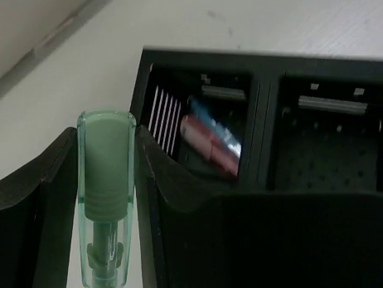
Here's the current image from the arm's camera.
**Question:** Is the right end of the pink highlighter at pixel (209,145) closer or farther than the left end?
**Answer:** Closer

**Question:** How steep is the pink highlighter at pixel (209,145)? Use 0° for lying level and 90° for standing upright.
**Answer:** 11°

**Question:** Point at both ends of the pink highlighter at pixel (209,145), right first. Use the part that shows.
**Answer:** (239,173) and (181,119)

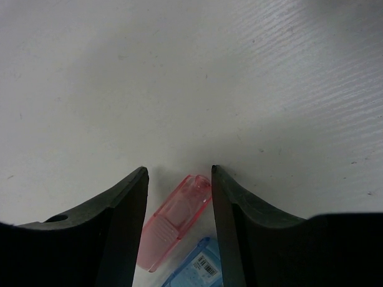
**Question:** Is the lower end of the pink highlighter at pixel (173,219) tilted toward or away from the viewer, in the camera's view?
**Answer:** Away from the viewer

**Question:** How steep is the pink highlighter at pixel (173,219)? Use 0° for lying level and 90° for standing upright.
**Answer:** 4°

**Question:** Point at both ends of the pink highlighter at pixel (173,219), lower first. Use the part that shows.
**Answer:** (138,265) and (205,177)

